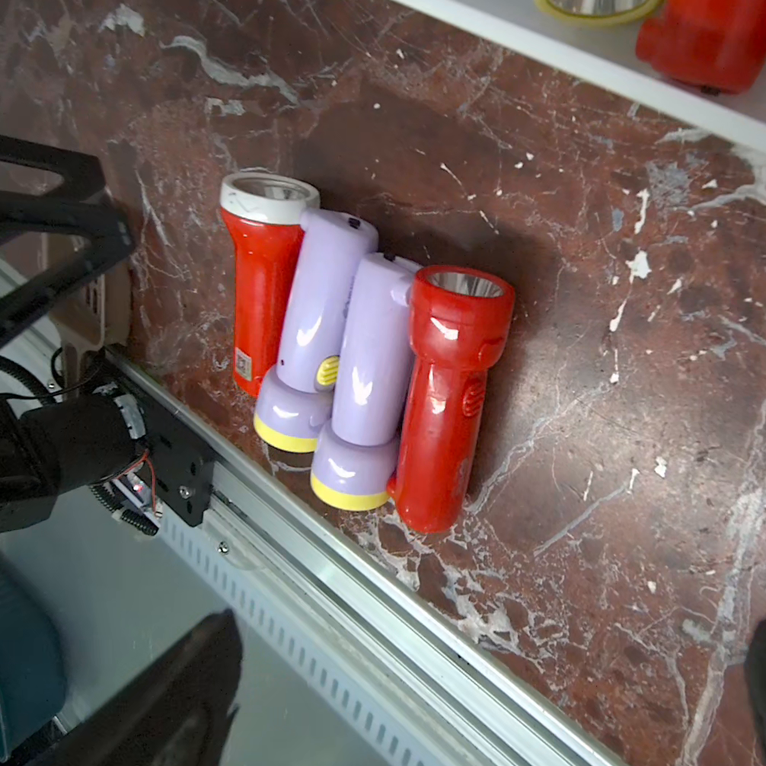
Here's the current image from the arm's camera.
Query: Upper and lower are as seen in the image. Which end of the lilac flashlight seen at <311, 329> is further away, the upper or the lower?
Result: lower
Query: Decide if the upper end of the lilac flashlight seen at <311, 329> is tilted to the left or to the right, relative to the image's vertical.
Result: right
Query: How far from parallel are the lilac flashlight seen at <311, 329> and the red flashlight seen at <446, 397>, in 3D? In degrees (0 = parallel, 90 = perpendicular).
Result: 12 deg
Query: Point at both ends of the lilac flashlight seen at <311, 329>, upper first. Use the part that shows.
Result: <339, 211> and <282, 450>
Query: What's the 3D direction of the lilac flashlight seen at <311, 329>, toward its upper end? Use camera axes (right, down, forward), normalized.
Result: [0.26, -0.86, -0.43]
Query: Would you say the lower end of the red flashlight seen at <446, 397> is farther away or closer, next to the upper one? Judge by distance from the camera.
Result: farther away
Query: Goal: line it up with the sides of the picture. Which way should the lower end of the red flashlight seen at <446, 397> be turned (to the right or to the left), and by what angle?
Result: turn it 9 deg right
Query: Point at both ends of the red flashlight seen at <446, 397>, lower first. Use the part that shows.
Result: <425, 533> and <466, 267>
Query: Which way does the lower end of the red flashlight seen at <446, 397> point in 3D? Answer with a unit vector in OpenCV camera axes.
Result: [-0.08, 0.85, 0.52]
